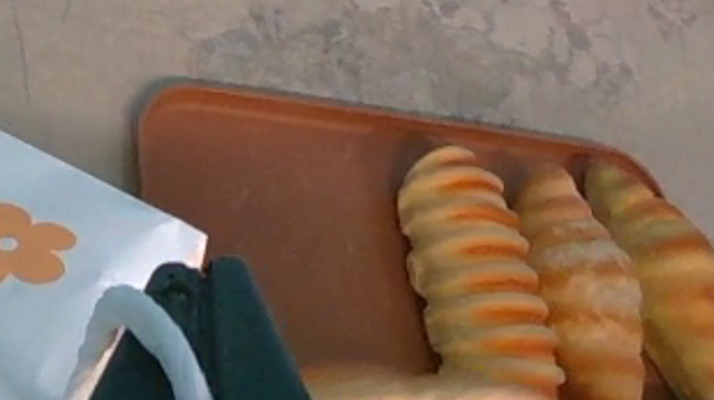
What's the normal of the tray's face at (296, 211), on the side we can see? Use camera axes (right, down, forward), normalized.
(0.56, -0.40, -0.72)
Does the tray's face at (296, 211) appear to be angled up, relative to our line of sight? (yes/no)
yes
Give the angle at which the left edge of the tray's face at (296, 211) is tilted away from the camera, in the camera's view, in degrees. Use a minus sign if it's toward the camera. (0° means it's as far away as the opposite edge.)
-34
